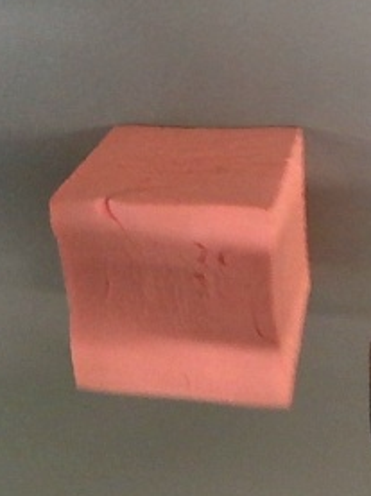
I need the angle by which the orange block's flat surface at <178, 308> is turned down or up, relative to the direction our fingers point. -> 11° down
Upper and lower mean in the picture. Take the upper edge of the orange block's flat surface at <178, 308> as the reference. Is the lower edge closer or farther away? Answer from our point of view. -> farther away
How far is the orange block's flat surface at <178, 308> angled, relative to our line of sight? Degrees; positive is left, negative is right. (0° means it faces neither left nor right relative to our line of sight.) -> 16
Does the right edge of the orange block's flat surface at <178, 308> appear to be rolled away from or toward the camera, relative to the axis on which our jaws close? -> toward
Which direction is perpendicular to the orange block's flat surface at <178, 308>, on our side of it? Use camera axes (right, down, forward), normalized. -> x=-0.22, y=0.48, z=-0.85
